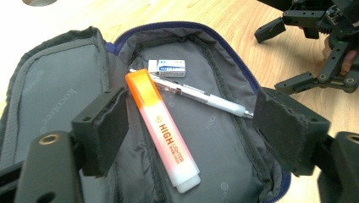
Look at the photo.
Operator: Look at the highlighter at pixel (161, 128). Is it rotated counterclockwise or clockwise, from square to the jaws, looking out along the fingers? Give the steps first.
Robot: Ends: upper (134, 70); lower (190, 189)
Axis, lower to upper (right, down, forward): [-0.45, -0.84, 0.32]
Fingers: [0.00, -0.30, 0.95]
Result: counterclockwise
